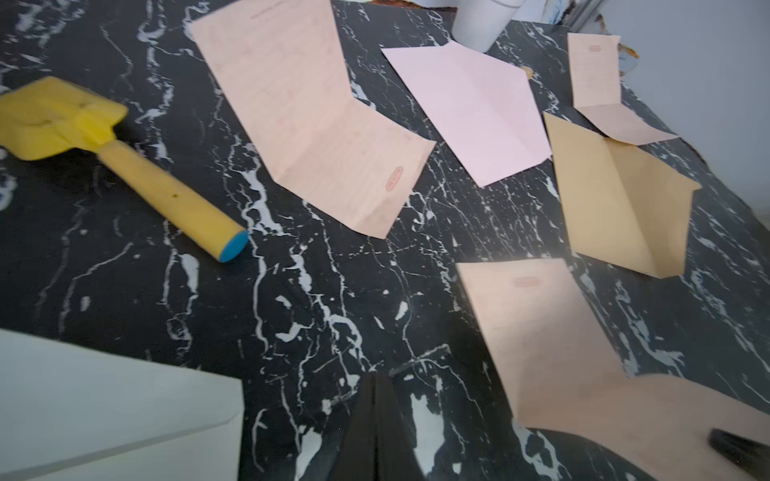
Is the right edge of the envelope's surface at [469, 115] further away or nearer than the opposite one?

Further away.

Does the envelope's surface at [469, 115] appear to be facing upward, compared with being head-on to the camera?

Yep.

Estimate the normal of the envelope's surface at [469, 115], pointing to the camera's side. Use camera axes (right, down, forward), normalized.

(0.25, -0.43, -0.87)

